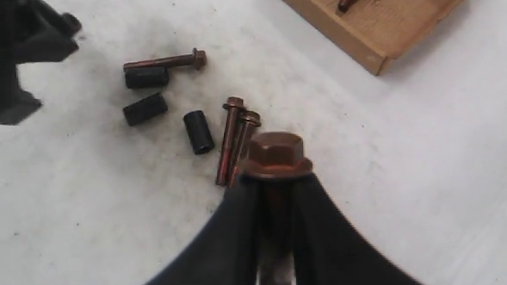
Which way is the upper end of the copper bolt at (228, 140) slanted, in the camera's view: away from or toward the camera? Away from the camera.
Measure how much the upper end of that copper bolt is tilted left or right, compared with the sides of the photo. 10 deg right.
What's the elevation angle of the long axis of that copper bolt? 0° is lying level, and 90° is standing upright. 7 deg.
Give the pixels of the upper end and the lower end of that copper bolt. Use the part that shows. (236, 97) and (220, 185)
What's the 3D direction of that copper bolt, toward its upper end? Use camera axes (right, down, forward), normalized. x=0.15, y=-0.98, z=0.16
